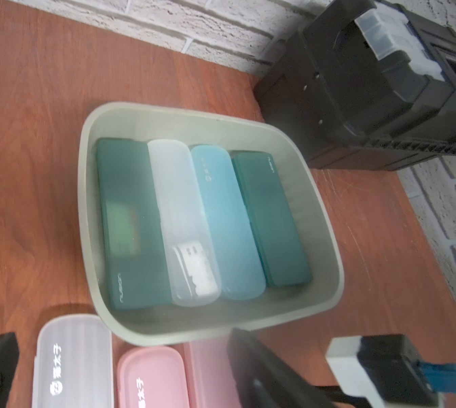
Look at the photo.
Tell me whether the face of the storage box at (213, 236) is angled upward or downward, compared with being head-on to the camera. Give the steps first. Normal (right, down, forward): [0.57, -0.35, -0.75]
Result: Up.
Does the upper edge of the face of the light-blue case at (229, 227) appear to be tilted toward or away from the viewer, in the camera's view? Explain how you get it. Normal (right, down, forward): [0.61, -0.33, -0.72]
Result: Away.
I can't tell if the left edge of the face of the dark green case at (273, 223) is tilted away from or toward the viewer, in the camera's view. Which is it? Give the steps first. Normal (right, down, forward): [0.57, -0.33, -0.75]
Result: Toward.
